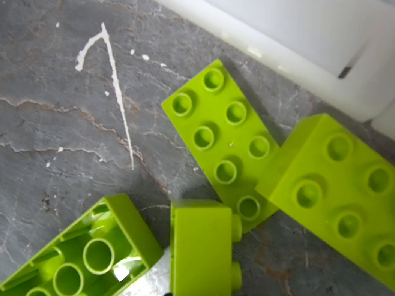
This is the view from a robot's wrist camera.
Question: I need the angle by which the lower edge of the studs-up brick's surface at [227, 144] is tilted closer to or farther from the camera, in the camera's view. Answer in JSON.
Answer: {"direction": "closer", "degrees": 7}

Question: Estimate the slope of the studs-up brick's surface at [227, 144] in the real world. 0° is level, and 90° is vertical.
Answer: 1°

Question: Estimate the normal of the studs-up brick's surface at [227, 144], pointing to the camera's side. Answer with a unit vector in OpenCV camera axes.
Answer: (-0.17, -0.10, -0.98)

